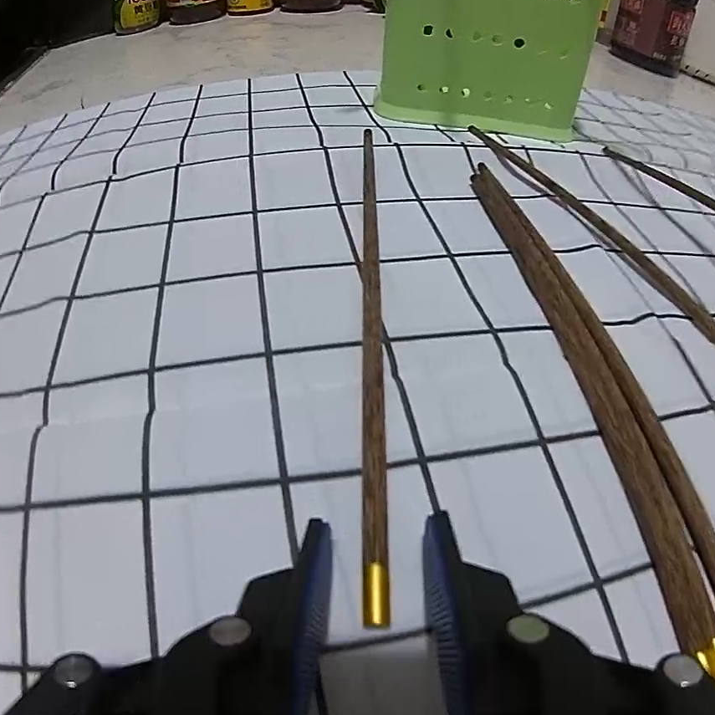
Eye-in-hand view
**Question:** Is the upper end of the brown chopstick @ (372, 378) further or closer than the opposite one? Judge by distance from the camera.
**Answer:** Further

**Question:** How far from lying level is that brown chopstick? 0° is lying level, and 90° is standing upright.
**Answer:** 1°

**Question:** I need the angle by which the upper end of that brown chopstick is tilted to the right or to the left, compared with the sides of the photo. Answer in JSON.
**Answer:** {"direction": "left", "degrees": 1}

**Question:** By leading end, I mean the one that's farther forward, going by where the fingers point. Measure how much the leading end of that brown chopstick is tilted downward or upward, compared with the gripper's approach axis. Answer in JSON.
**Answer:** {"direction": "up", "degrees": 38}

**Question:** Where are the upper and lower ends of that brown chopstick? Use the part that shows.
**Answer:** (368, 130) and (377, 627)

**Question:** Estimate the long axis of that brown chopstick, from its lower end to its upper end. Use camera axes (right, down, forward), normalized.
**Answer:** [0.00, -0.74, 0.68]

